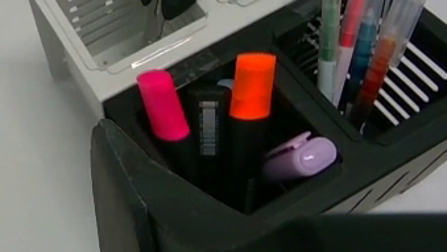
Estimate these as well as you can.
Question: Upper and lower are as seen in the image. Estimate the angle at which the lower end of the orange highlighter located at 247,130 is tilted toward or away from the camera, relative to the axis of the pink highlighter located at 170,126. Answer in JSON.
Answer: {"direction": "toward", "degrees": 5}

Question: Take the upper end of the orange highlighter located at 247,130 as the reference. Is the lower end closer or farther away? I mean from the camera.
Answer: farther away

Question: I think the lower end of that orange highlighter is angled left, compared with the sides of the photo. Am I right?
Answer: yep

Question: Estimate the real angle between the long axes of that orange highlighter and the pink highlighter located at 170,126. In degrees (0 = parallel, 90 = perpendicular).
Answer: 23°

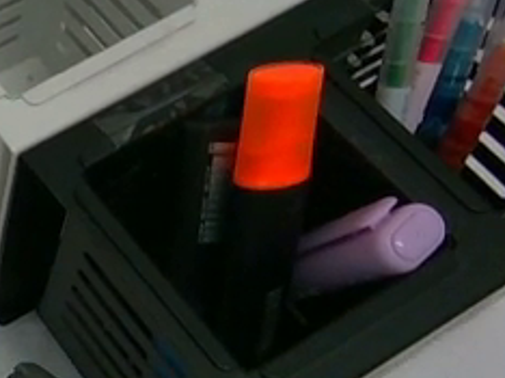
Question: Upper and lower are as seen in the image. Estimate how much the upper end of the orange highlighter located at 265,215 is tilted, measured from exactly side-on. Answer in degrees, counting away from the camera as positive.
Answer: -23

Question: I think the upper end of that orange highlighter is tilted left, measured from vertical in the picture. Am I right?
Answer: nope

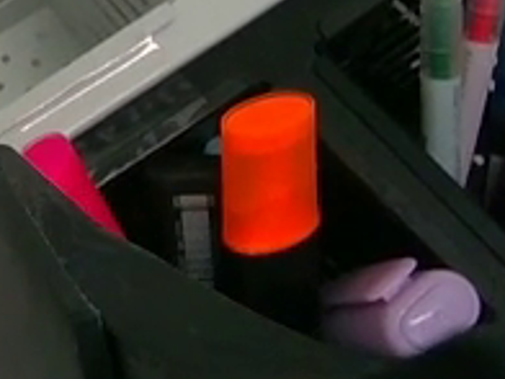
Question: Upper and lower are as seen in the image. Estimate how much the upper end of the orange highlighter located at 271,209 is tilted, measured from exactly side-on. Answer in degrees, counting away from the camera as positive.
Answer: -30

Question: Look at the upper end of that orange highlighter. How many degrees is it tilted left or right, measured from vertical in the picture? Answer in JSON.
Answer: {"direction": "left", "degrees": 1}

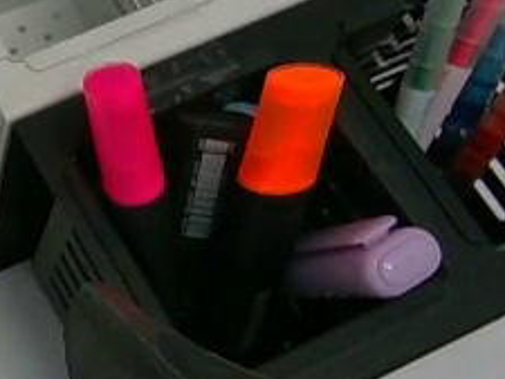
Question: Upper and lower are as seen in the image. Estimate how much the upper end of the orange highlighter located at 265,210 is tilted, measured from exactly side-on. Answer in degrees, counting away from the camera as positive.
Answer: -29

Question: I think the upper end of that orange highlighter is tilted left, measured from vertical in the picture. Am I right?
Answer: nope

